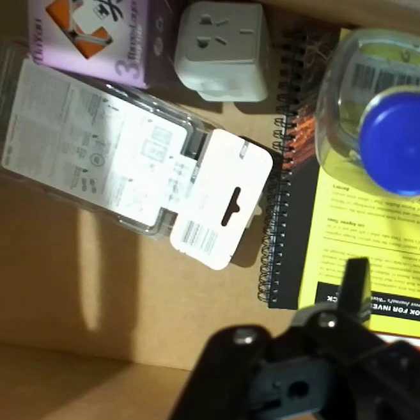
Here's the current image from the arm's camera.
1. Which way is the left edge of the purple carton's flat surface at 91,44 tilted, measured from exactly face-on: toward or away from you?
Away
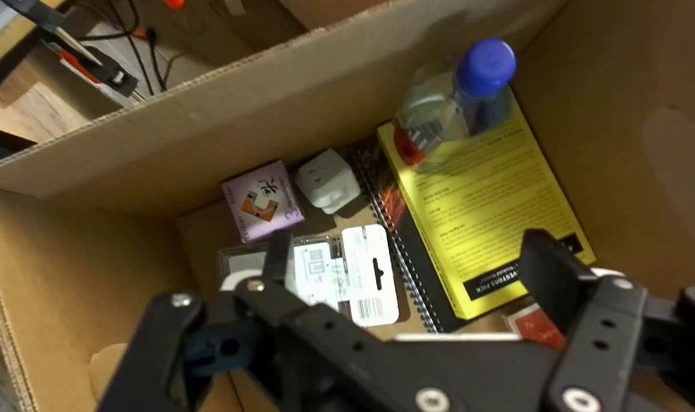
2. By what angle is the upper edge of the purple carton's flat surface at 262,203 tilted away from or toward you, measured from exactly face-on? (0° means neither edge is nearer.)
Away by 5 degrees
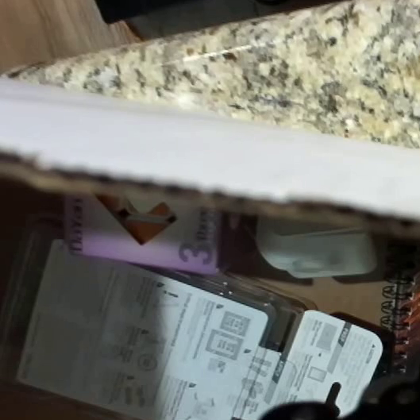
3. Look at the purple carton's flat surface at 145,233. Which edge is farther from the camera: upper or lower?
Lower
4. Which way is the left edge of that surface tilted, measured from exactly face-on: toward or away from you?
Away
